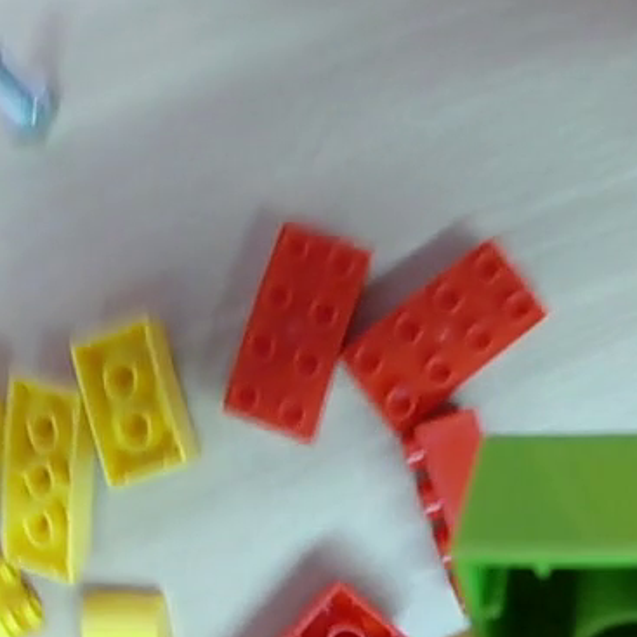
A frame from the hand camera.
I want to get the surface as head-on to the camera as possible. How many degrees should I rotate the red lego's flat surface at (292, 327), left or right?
turn it right by 9°

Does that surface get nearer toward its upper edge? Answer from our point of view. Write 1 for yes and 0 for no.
0

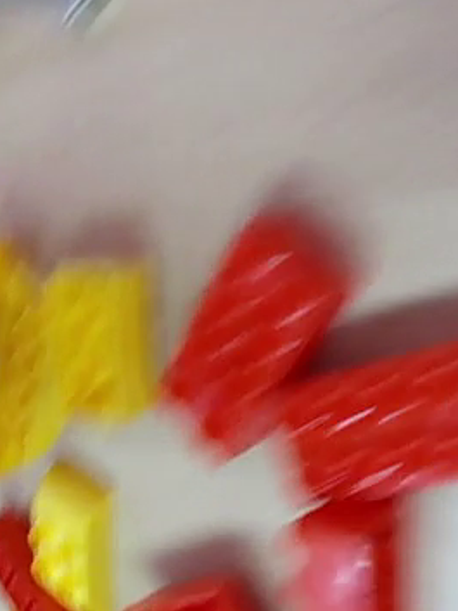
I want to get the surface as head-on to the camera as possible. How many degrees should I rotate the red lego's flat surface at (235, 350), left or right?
turn it right by 40°

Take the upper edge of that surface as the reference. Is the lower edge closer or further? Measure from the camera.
further

